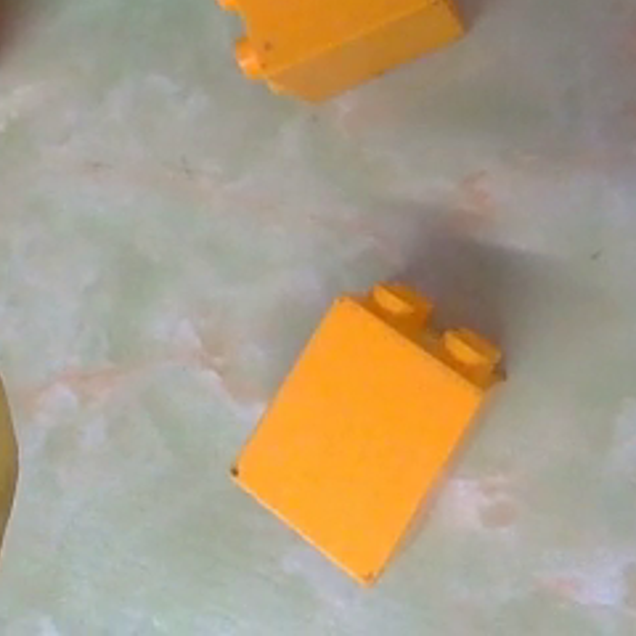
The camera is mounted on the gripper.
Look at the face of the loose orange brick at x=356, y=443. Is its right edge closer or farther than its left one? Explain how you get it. Normal (right, down, forward): (-0.30, 0.01, -0.96)
Result: closer
